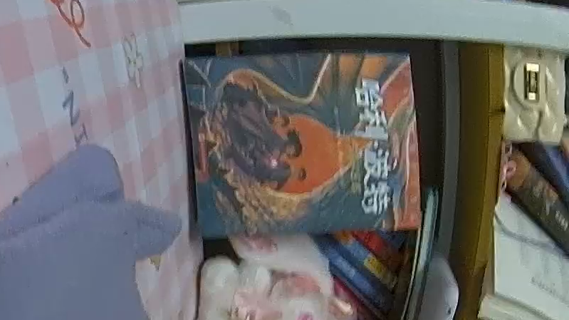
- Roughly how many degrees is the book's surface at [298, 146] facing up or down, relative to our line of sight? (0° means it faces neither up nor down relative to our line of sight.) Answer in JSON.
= {"direction": "none", "degrees": 0}
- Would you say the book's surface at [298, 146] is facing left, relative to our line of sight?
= no
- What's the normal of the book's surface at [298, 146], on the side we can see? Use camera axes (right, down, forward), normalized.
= x=0.20, y=0.02, z=-0.98
